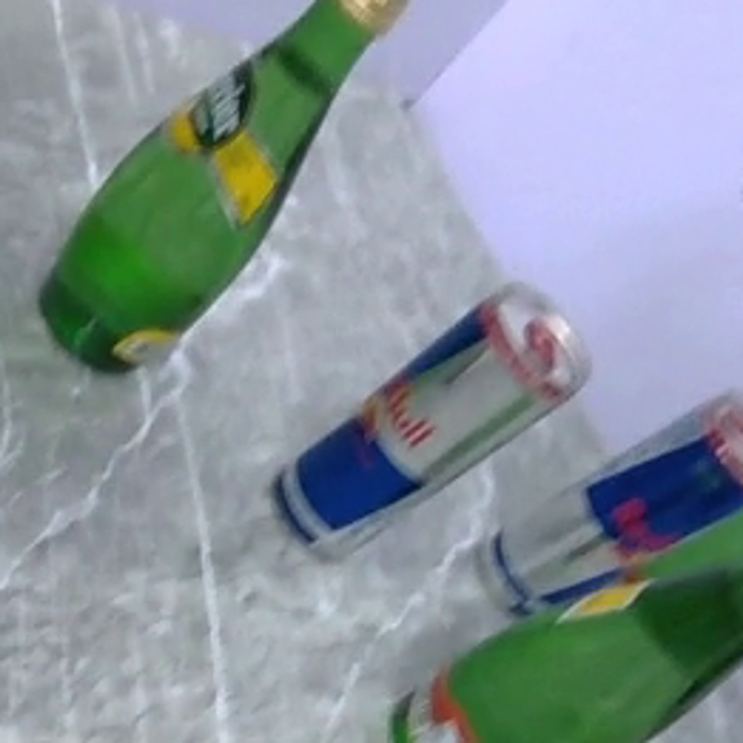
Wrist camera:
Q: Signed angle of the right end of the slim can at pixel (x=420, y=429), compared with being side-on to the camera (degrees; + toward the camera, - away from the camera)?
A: 25
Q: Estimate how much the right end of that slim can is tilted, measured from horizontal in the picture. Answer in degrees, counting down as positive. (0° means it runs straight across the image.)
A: -38
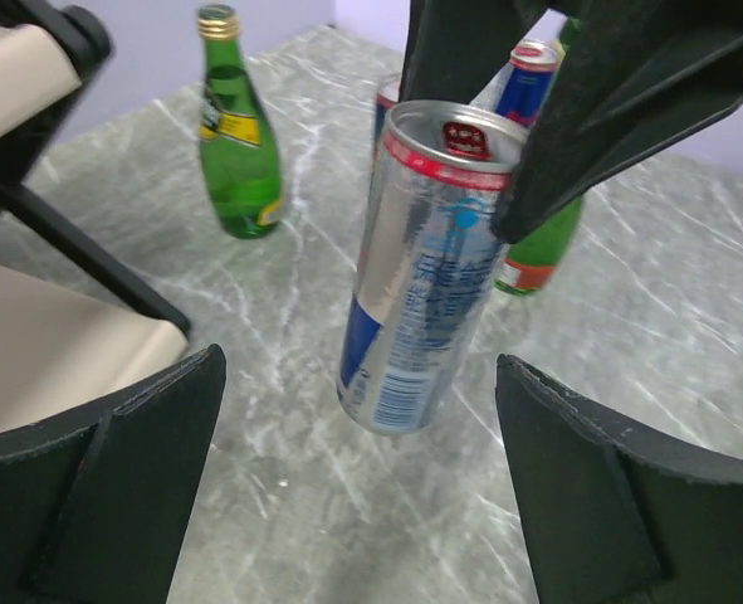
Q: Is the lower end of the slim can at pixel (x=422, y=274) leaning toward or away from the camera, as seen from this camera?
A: away from the camera
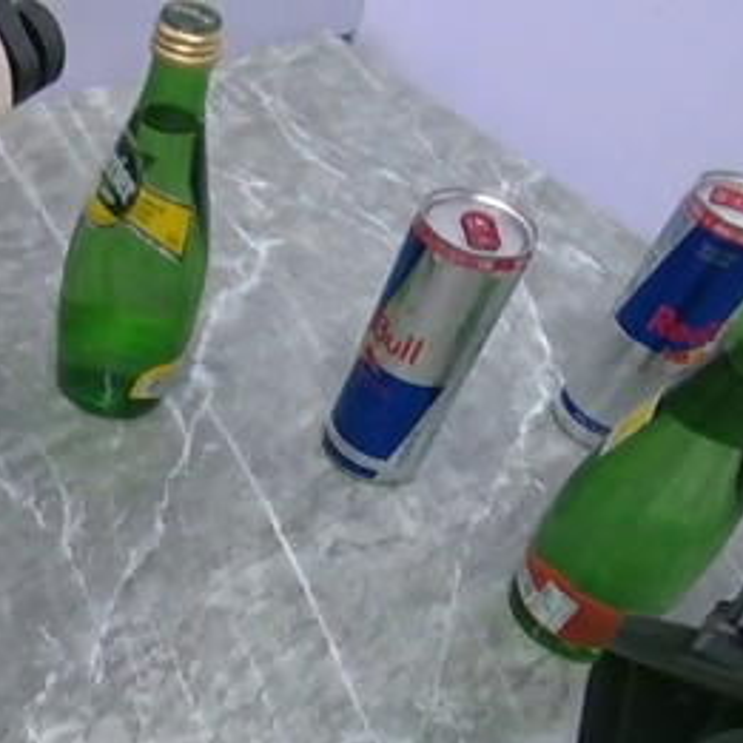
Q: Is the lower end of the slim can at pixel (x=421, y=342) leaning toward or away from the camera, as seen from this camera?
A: away from the camera
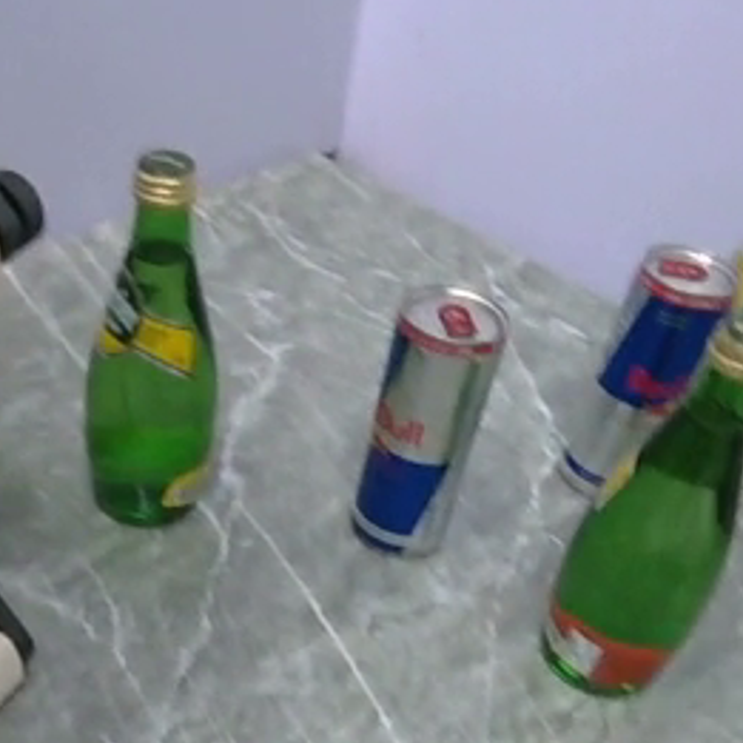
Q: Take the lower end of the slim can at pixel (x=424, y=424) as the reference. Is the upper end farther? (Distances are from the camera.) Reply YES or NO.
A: NO
